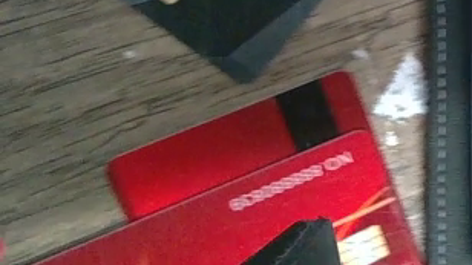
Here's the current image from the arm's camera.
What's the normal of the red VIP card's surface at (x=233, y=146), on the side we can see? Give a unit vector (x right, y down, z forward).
x=0.01, y=0.15, z=-0.99

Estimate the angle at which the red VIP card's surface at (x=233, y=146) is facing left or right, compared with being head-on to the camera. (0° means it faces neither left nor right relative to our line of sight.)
0 degrees

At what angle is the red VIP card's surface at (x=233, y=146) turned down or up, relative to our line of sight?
down by 10 degrees

